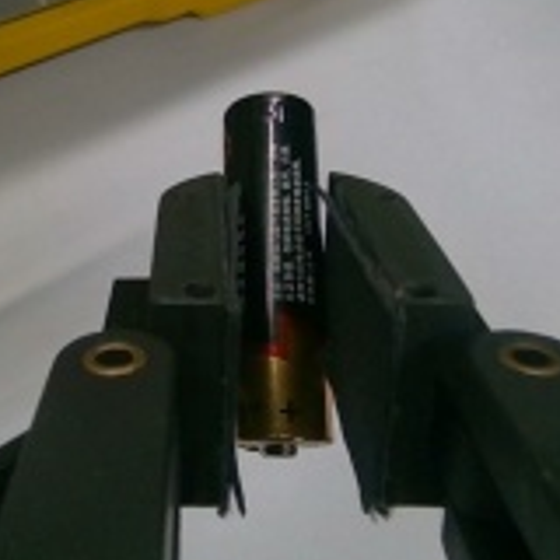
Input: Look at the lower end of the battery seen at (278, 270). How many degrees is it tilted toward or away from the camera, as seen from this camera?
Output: 23 degrees toward the camera
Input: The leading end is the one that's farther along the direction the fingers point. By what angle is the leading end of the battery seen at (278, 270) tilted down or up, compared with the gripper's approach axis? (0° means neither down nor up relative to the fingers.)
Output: 45 degrees up
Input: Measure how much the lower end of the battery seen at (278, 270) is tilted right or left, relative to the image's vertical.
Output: 3 degrees right
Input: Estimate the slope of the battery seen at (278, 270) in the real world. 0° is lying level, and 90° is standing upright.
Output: 11 degrees
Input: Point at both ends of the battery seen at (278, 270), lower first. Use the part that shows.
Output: (287, 453) and (269, 95)
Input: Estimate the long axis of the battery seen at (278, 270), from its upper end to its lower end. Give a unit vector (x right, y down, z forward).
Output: [0.04, 0.93, -0.36]
